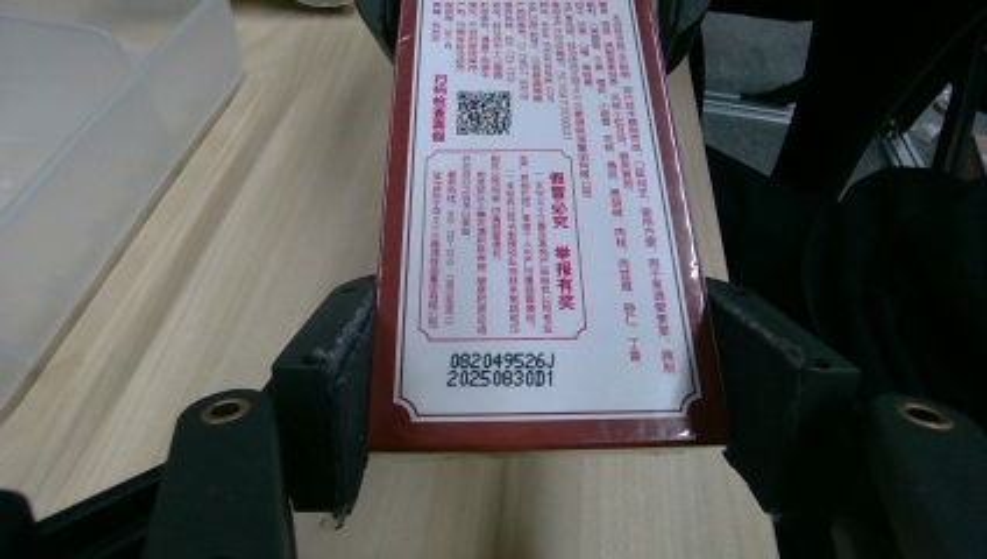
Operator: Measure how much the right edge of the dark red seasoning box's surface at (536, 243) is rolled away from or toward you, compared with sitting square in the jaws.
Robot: 0 degrees
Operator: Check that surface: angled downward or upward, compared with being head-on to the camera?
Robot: up
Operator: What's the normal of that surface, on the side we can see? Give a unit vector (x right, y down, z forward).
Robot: (0.00, -0.33, -0.94)
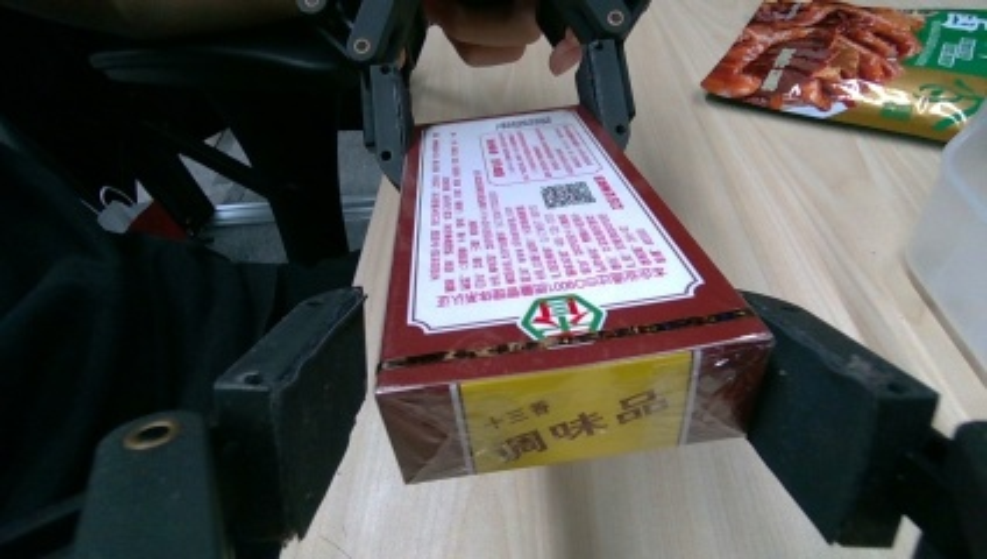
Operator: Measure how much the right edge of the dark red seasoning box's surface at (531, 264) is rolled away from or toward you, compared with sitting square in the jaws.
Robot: 5 degrees toward
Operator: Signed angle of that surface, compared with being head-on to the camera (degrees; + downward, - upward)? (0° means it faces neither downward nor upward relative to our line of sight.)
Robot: -53
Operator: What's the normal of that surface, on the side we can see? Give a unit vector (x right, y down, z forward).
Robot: (-0.08, -0.78, -0.62)
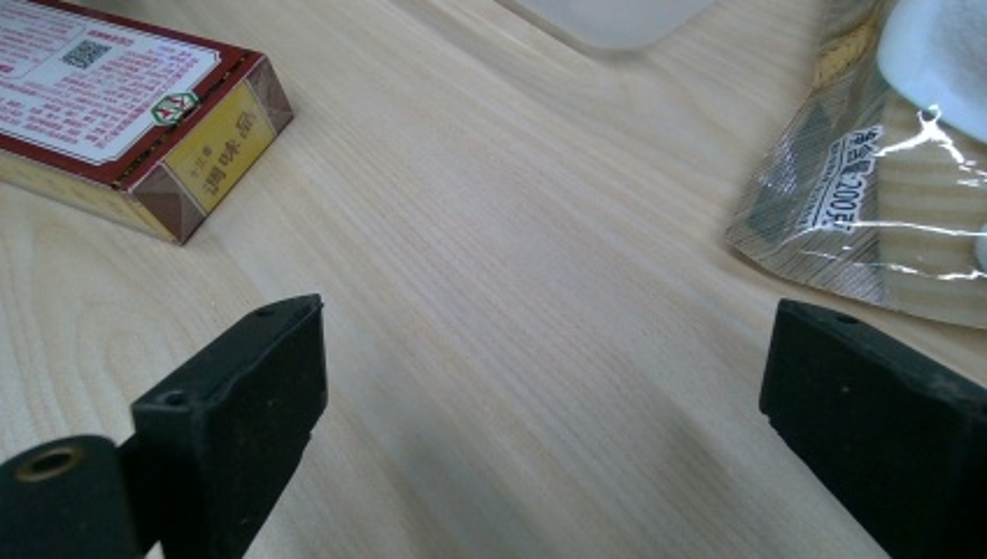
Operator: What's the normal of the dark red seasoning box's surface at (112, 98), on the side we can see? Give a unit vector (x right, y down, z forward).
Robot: (-0.02, -0.50, -0.86)
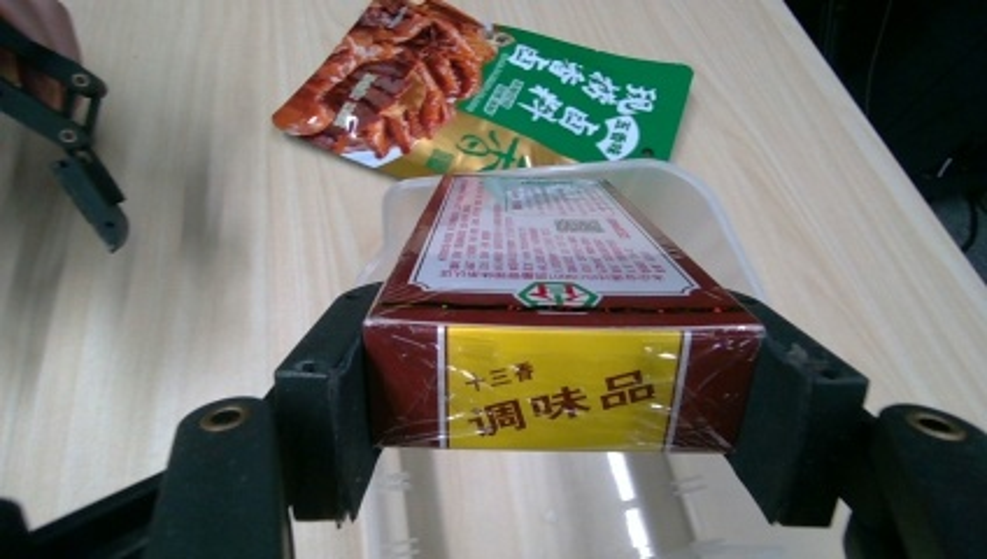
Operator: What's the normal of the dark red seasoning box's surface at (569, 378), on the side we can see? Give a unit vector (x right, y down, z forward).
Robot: (0.02, 0.36, -0.93)
